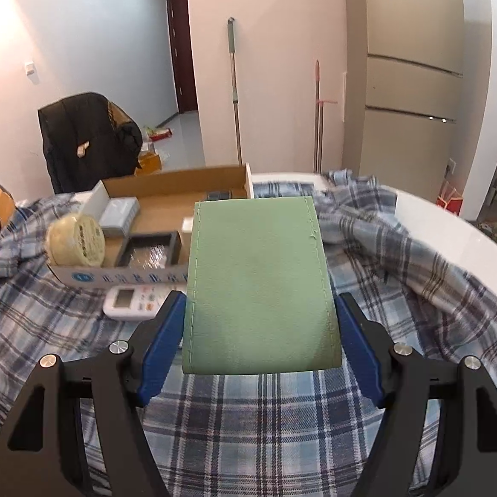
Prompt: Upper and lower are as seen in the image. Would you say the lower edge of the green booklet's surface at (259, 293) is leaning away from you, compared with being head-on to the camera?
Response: no

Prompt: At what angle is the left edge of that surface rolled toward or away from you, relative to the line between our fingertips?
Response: 1° away

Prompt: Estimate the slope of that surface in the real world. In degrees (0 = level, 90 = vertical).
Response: 18°

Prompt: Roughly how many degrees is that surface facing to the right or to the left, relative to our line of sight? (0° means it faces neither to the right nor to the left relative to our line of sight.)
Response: 1° left

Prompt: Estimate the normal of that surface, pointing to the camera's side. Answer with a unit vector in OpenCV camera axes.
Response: (-0.05, -0.48, -0.87)

